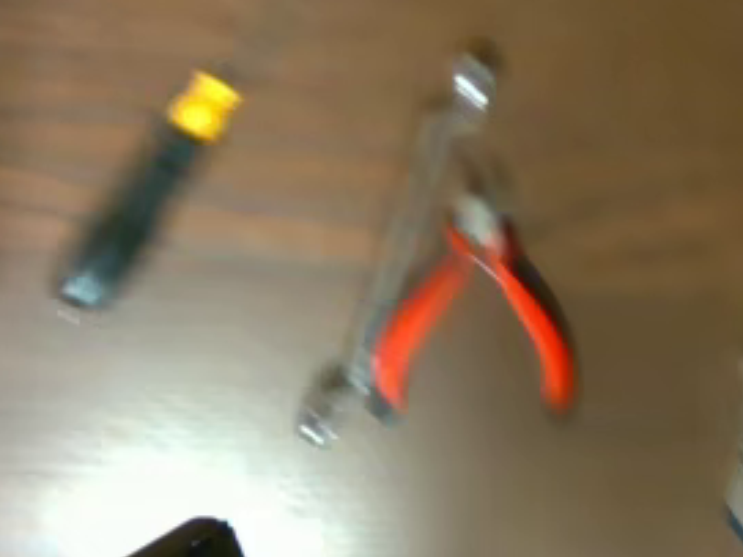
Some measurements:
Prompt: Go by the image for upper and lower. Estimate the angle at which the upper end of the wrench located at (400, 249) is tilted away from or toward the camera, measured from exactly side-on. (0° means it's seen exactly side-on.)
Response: Toward by 8 deg.

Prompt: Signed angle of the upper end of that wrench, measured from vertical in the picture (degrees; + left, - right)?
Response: -22

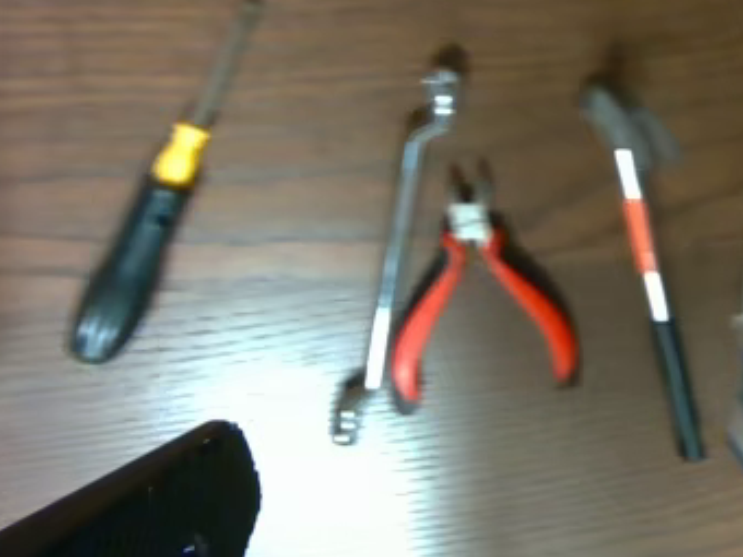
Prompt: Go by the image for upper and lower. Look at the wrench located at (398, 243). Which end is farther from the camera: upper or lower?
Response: Lower.

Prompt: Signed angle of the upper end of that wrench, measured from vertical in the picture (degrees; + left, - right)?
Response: -13

